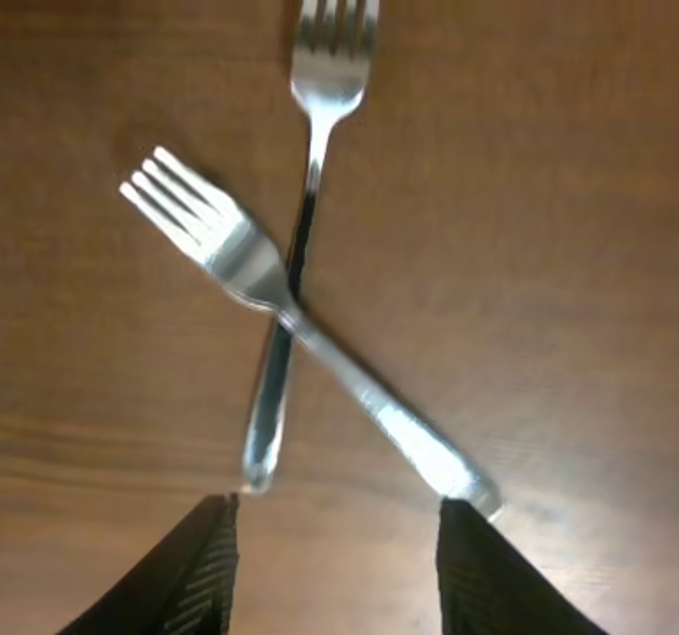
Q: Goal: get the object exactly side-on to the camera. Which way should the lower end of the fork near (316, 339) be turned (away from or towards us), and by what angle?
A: turn it 11 degrees towards us
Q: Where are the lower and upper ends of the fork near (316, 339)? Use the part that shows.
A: (491, 517) and (142, 161)
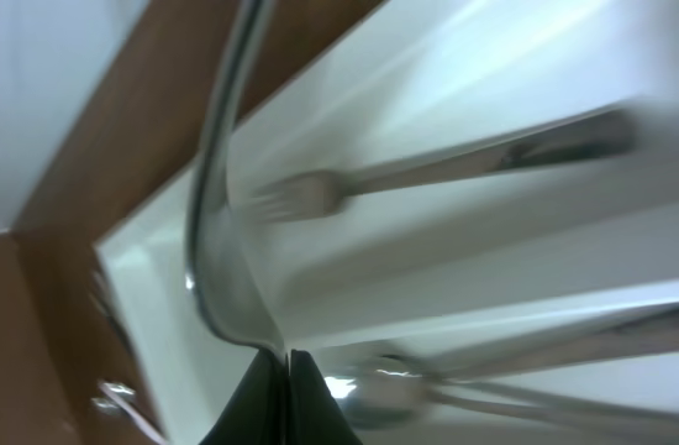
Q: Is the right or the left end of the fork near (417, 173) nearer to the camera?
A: the right end
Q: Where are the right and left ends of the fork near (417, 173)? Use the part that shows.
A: (635, 126) and (254, 207)
